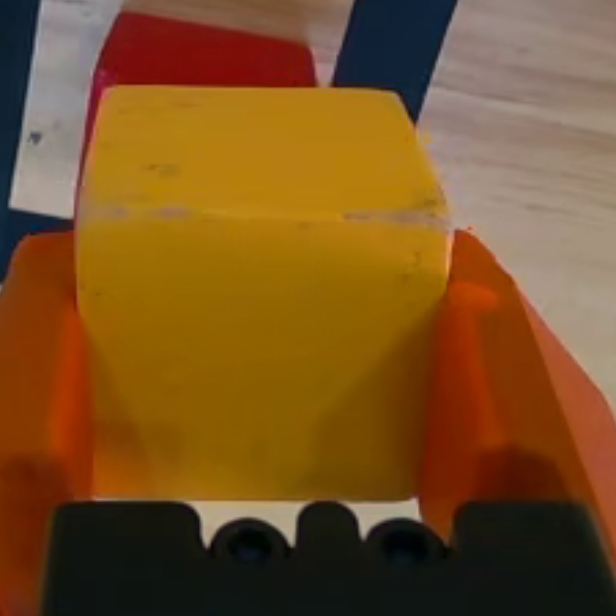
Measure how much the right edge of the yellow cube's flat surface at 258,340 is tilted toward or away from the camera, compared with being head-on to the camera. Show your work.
Normal (right, down, forward): (0.09, 0.53, -0.85)
Result: away from the camera by 4 degrees
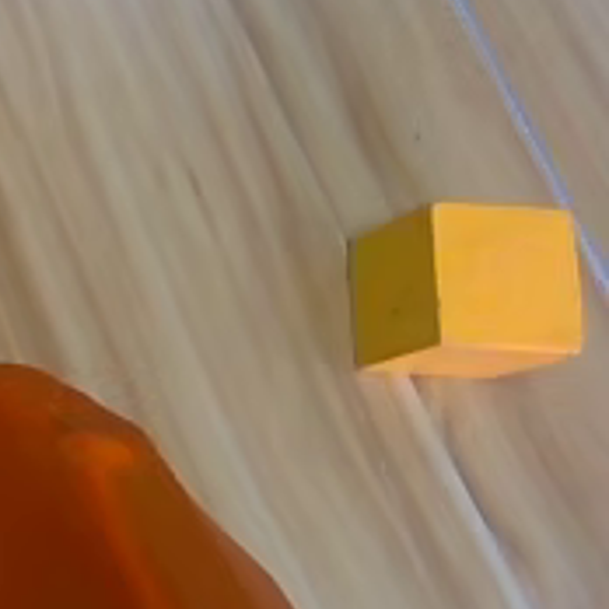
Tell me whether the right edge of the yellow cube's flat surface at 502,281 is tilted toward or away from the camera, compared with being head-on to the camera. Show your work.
Normal (right, down, forward): (0.49, -0.20, -0.85)
Result: away from the camera
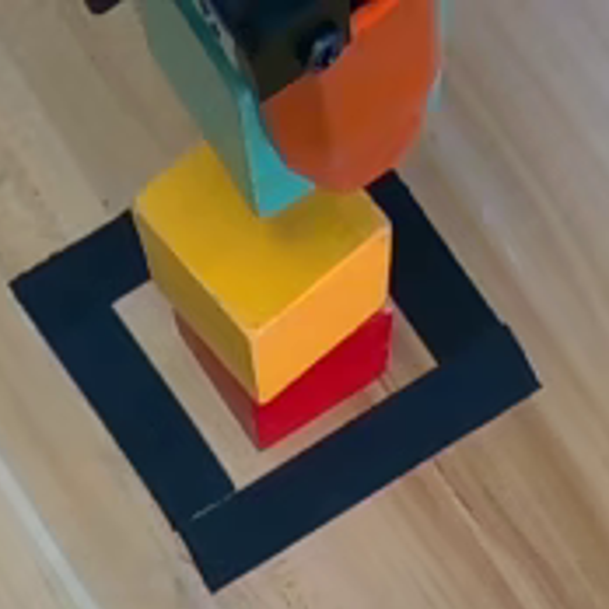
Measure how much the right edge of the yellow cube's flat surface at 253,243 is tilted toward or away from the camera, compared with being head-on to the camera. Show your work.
Normal (right, down, forward): (-0.03, -0.43, -0.90)
Result: toward the camera by 4 degrees
